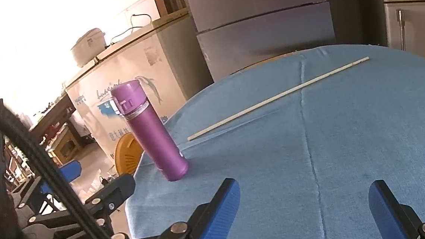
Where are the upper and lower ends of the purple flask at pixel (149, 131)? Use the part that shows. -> (121, 82) and (182, 177)
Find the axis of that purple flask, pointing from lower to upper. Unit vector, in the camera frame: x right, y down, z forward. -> x=-0.41, y=-0.78, z=-0.47
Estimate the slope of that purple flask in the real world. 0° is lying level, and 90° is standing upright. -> 90°
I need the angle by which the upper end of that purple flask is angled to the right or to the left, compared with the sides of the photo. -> left by 33°
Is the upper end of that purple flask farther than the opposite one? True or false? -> false
